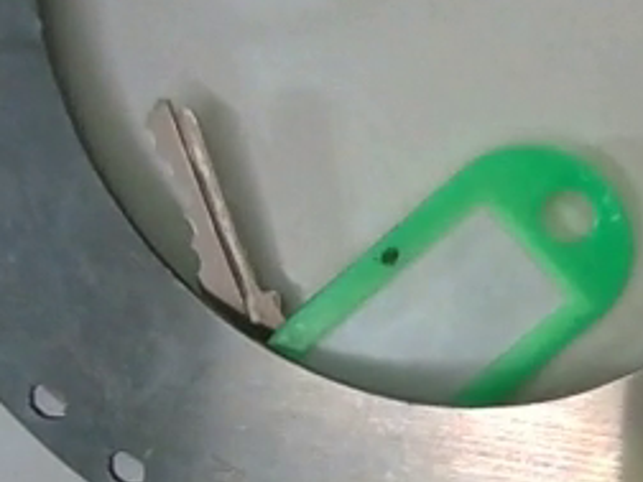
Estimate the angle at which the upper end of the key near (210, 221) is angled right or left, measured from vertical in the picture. left by 22 degrees
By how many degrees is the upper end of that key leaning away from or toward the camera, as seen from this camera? away by 4 degrees
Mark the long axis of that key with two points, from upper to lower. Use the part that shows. (161, 100) and (256, 334)
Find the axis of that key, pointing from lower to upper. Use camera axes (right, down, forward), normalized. (-0.32, -0.95, 0.03)
